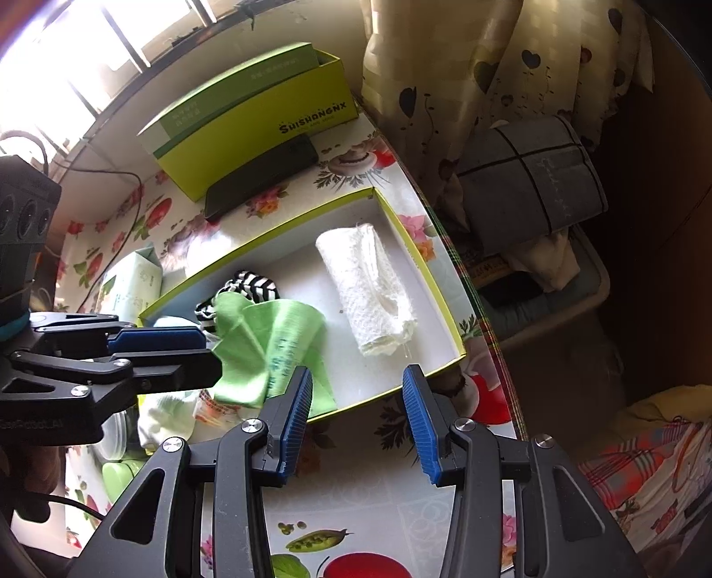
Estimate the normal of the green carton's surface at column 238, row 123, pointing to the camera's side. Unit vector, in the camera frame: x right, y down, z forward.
(0.34, 0.81, -0.48)
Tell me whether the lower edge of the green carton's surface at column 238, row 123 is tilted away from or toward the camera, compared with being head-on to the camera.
away from the camera
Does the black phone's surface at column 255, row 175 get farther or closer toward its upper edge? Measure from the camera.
farther
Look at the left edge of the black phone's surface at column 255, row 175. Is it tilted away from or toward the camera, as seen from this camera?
away from the camera
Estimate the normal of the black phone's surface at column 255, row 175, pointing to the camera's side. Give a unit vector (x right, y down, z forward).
(-0.24, -0.40, -0.88)
